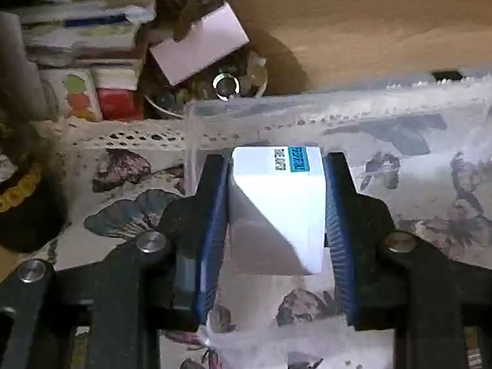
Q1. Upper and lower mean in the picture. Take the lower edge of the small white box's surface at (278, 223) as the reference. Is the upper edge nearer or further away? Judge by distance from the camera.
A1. nearer

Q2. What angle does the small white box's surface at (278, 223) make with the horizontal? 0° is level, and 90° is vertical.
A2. 73°

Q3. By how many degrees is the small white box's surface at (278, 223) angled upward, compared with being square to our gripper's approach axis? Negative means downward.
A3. -1

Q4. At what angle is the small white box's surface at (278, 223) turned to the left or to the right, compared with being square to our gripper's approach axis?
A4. right by 1°

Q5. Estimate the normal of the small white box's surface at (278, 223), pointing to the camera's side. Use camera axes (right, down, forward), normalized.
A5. (-0.04, 0.55, -0.83)

